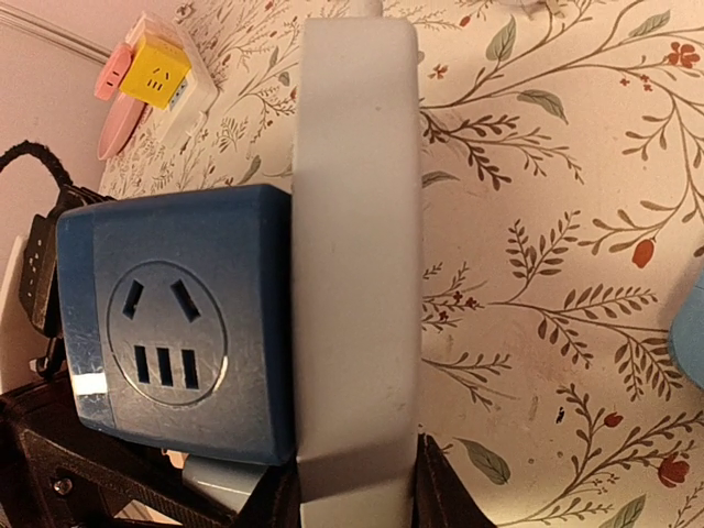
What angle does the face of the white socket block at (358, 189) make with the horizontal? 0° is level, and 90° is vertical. 36°.
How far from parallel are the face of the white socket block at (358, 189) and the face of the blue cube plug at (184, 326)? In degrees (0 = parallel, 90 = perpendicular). 3°.
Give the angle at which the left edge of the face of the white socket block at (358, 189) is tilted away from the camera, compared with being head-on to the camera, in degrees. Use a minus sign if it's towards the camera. 3
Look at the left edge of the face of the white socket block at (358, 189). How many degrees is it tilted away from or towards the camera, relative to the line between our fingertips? Away by 3°.
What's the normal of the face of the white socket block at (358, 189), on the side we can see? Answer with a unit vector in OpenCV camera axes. x=-0.06, y=-0.01, z=-1.00
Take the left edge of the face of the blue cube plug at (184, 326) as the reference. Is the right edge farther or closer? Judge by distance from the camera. Closer.
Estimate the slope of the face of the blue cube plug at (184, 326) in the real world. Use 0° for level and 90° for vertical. 36°.
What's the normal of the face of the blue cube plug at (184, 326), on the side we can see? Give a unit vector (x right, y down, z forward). x=-0.08, y=0.04, z=-1.00
